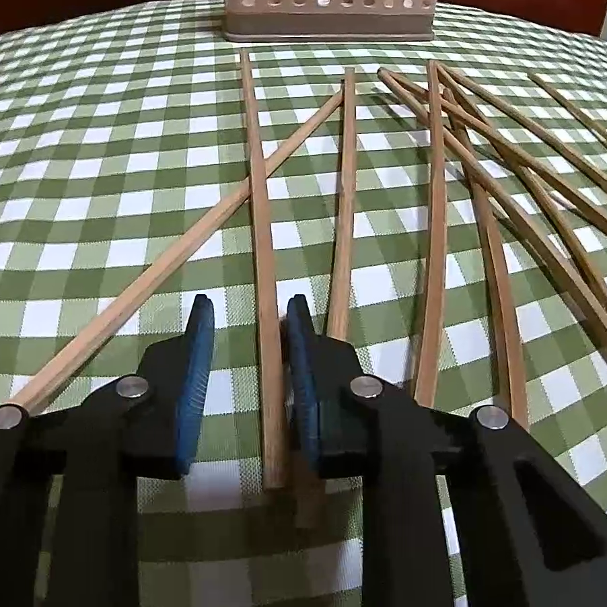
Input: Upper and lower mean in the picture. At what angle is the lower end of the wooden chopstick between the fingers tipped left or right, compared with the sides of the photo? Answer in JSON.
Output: {"direction": "right", "degrees": 4}
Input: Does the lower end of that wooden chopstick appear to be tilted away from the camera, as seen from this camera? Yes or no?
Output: no
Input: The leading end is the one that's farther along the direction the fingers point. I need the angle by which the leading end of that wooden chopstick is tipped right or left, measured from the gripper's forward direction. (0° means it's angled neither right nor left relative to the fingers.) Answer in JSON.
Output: {"direction": "left", "degrees": 2}
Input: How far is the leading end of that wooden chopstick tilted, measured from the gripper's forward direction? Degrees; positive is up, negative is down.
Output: 28
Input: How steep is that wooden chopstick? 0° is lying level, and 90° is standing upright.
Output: 0°
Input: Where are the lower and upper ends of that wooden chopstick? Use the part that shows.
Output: <279, 488> and <246, 49>
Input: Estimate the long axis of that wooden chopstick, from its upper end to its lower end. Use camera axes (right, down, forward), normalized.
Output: (0.12, 0.84, -0.53)
